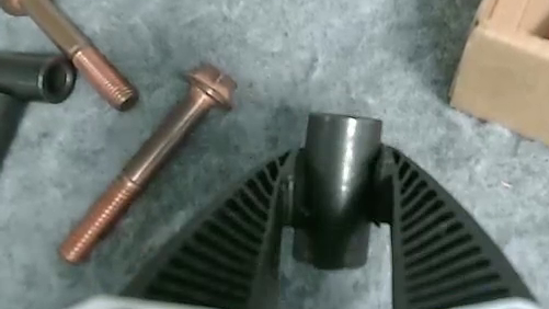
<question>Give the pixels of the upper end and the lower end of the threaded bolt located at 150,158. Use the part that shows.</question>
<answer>223,72 and 65,259</answer>
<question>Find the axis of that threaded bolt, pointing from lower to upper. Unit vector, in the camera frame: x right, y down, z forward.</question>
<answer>[0.60, -0.80, 0.05]</answer>
